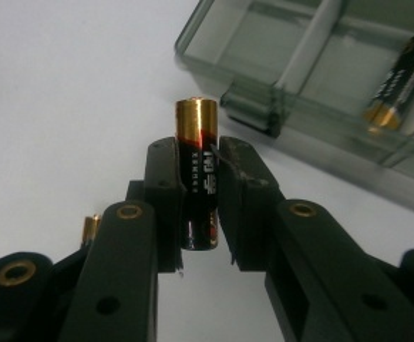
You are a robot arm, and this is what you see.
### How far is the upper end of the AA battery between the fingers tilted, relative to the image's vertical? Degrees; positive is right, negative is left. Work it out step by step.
Ends: upper <195, 98>; lower <201, 250>
Result: -2

